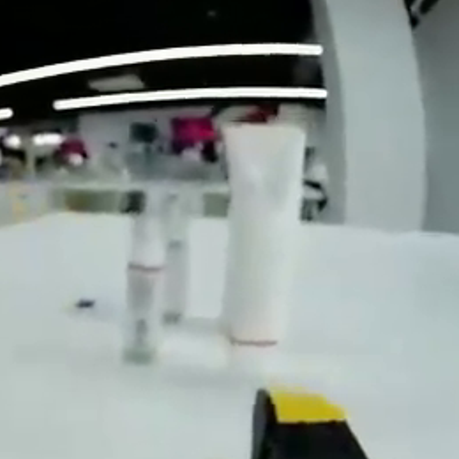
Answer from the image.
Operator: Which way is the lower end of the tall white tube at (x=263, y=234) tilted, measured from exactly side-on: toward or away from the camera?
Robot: away
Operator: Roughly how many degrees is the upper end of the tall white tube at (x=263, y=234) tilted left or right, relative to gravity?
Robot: 0 degrees
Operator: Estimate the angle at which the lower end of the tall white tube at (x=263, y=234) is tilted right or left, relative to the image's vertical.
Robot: 3 degrees left
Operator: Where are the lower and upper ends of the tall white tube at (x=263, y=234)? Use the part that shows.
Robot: (x=252, y=344) and (x=263, y=123)
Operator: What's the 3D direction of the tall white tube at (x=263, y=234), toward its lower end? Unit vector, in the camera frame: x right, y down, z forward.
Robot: (-0.03, 0.99, 0.15)
